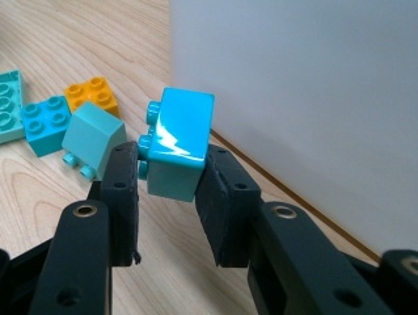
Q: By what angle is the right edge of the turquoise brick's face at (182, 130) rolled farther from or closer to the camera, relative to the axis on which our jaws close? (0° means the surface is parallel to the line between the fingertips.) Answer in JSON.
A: {"direction": "closer", "degrees": 2}
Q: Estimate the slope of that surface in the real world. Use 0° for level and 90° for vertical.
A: 8°
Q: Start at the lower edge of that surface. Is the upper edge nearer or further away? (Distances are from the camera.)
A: further away
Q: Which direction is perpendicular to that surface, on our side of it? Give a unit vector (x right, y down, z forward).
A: (0.18, -0.43, -0.88)
